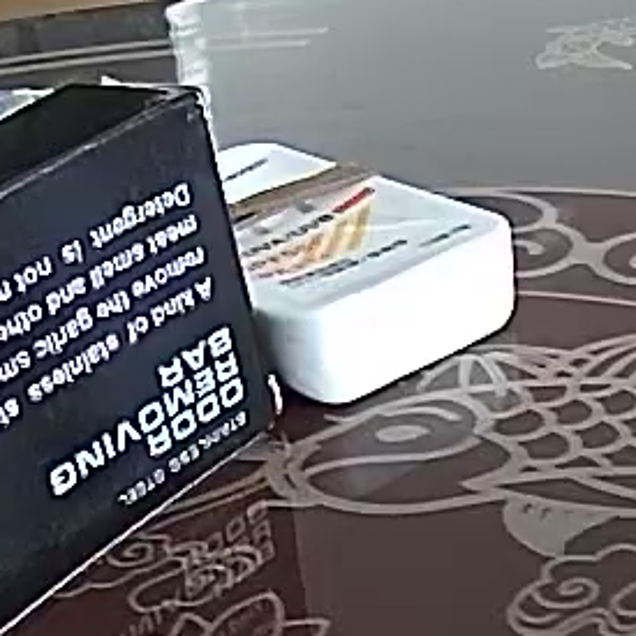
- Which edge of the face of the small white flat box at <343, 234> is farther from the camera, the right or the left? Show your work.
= Normal (right, down, forward): (-0.16, -0.87, -0.47)
Result: Left.
